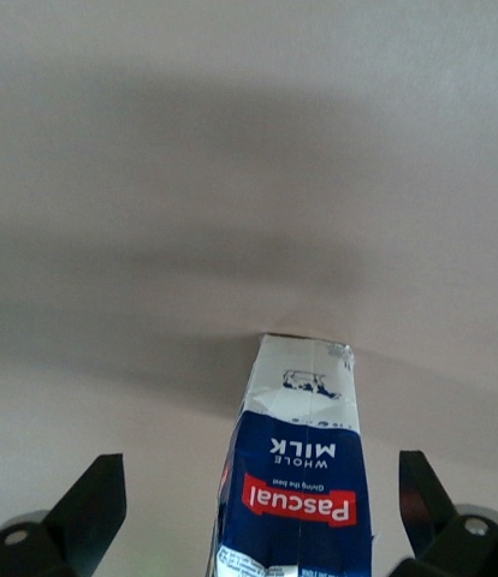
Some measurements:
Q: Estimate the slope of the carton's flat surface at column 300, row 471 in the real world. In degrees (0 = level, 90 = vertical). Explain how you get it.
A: Normal (right, down, forward): [0.07, -0.90, -0.42]
Up: [-0.18, 0.40, -0.90]
Result: 90°.
